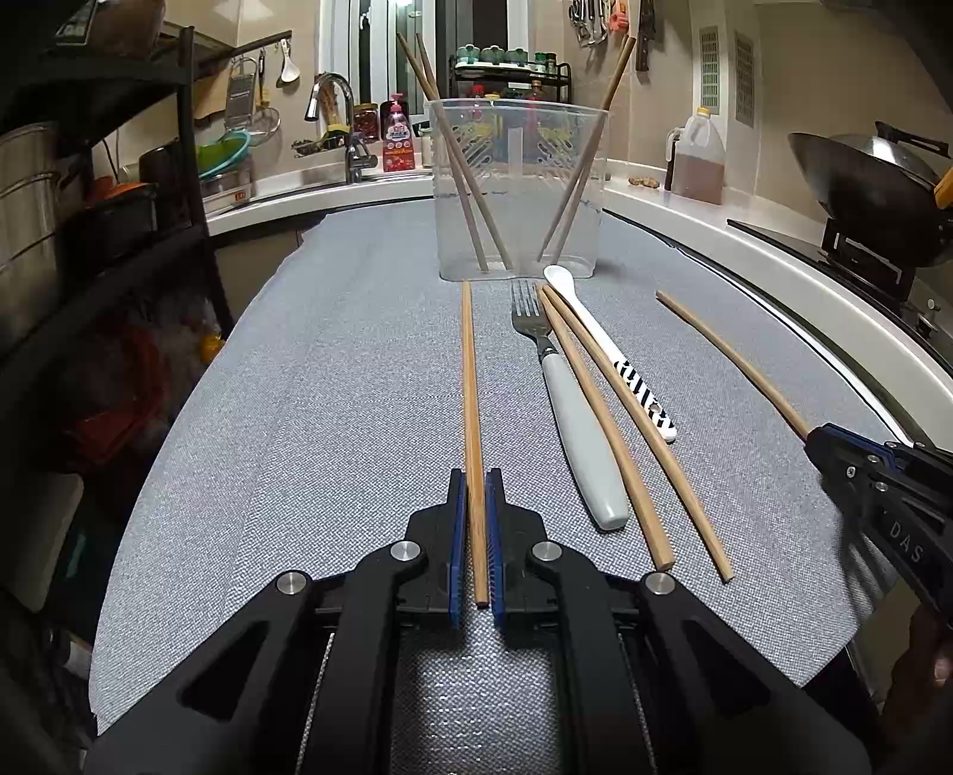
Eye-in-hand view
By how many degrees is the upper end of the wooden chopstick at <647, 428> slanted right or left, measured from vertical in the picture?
32° left

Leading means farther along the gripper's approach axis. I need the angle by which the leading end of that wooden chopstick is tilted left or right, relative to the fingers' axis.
8° left

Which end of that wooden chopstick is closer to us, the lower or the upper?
the lower end

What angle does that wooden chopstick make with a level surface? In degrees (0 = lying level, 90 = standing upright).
0°

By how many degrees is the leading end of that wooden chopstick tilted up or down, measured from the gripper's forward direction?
22° up

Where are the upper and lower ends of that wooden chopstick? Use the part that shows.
<545, 285> and <731, 579>

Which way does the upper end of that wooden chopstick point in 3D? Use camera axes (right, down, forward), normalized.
(-0.13, -0.60, 0.79)

